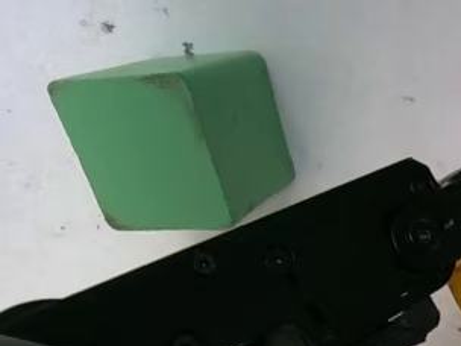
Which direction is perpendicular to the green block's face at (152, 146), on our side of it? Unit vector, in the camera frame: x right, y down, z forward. x=-0.50, y=0.37, z=-0.79
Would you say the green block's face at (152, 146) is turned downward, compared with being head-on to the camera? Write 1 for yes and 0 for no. 1
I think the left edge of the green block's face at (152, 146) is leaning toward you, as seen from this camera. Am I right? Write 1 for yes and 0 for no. 0
